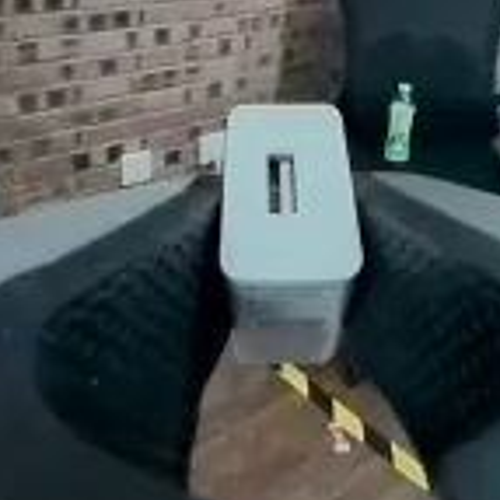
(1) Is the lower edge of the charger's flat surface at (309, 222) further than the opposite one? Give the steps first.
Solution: Normal (right, down, forward): [-0.05, -0.50, -0.87]
Result: No
